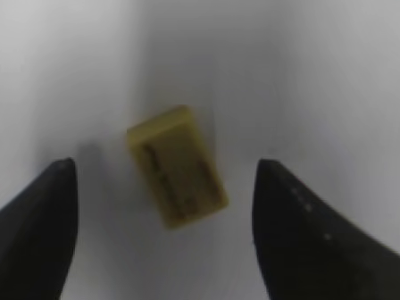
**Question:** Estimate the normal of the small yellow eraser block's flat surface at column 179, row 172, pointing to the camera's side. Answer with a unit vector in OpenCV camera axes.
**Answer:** [0.14, 0.39, -0.91]

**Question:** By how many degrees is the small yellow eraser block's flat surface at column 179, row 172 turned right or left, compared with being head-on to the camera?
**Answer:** right by 6°

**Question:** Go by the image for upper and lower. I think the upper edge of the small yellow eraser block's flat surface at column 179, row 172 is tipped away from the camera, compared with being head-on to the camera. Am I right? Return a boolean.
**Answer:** false

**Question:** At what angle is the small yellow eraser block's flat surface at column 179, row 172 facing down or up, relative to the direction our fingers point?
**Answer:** up by 8°

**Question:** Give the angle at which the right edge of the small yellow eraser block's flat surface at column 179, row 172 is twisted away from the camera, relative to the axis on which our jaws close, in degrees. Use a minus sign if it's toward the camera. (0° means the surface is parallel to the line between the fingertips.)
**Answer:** 3

